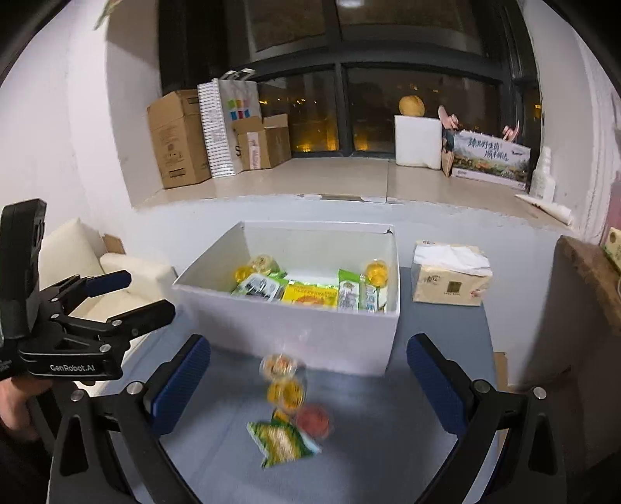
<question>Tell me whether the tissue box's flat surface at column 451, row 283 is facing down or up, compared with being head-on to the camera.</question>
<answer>down</answer>
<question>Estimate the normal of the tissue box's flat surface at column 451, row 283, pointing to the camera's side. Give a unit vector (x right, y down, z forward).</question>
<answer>x=-0.28, y=0.52, z=-0.81</answer>
